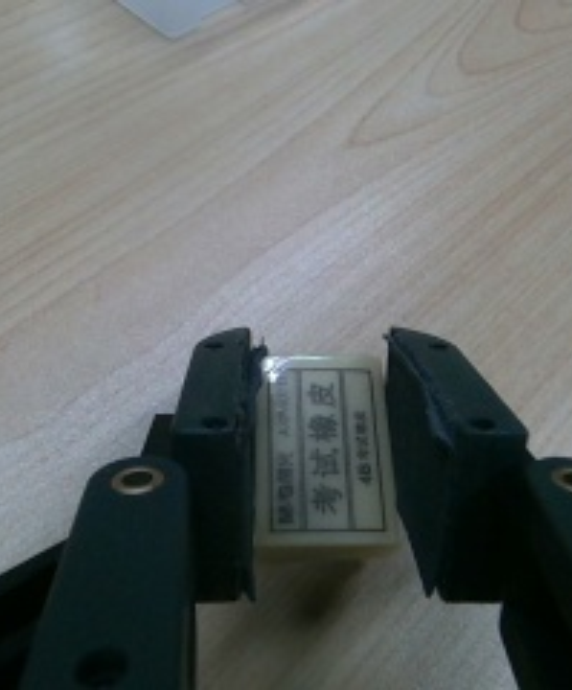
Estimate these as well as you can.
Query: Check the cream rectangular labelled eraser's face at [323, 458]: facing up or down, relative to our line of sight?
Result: Up
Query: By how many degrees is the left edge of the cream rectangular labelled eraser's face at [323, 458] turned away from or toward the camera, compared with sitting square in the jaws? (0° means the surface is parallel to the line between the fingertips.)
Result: Toward the camera by 3 degrees
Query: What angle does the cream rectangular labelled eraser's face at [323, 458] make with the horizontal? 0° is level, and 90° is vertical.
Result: 3 degrees
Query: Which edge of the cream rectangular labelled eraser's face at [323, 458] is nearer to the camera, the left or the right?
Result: The left edge
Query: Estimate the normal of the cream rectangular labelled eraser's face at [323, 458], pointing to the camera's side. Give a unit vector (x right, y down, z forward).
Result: x=0.09, y=-0.55, z=-0.83
